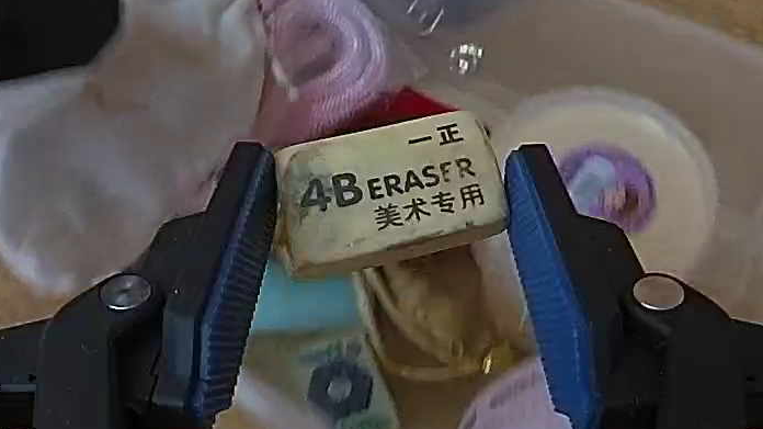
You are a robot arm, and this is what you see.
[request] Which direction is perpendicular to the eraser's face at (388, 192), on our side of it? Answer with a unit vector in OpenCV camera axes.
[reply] x=0.02, y=-0.31, z=-0.95
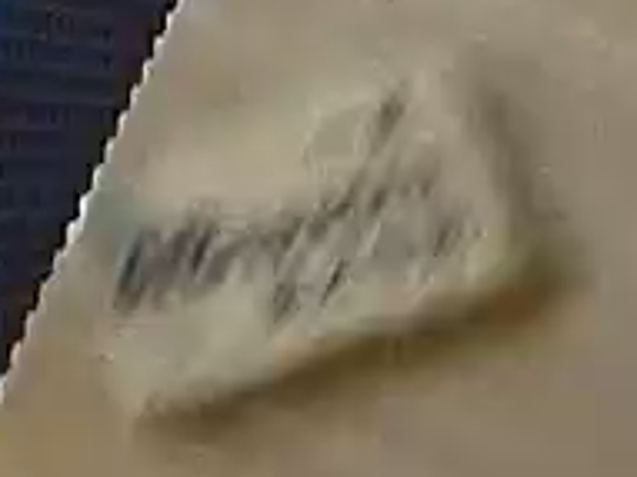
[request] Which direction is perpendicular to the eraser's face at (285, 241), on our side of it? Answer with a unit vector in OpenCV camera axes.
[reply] x=-0.24, y=-0.26, z=-0.93
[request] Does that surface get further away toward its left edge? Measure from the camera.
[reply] yep
